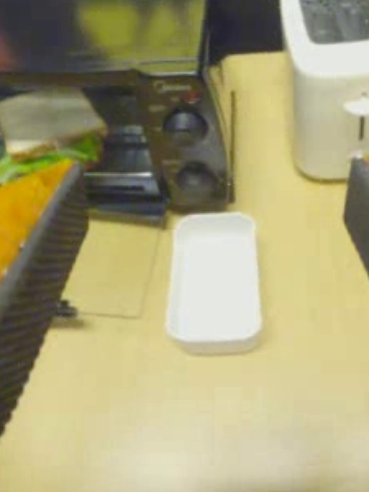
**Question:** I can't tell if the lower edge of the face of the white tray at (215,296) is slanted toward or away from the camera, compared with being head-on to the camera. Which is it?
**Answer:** toward

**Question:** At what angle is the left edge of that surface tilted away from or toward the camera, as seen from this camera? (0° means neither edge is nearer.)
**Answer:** 10° away

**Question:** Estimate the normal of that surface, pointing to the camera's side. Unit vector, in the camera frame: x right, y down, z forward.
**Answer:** (-0.19, -0.58, -0.80)

